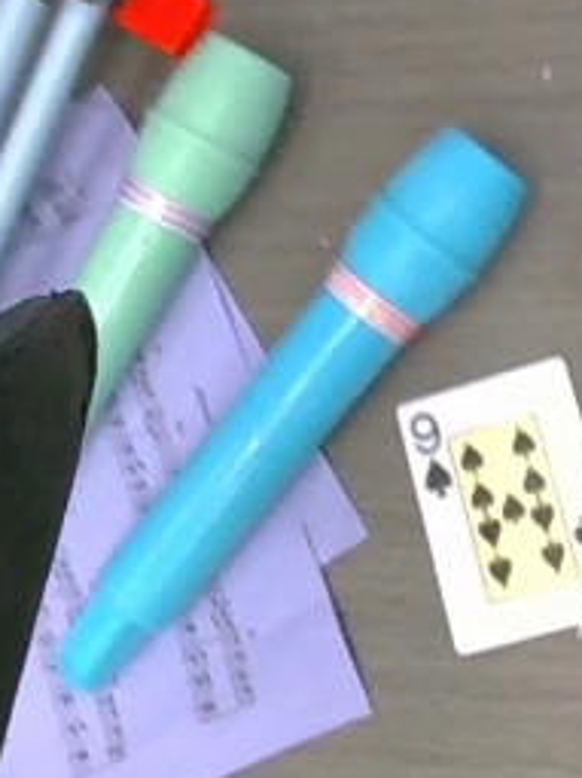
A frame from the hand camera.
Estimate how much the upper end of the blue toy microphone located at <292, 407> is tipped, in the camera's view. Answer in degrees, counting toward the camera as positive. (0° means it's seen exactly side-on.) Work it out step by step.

Ends: upper <499, 159>; lower <63, 681>
Axis, lower to upper (right, down, forward): x=0.62, y=-0.74, z=-0.25
Result: 16

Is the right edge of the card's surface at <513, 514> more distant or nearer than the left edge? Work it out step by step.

Normal (right, down, forward): x=-0.35, y=-0.09, z=-0.93
Result: nearer

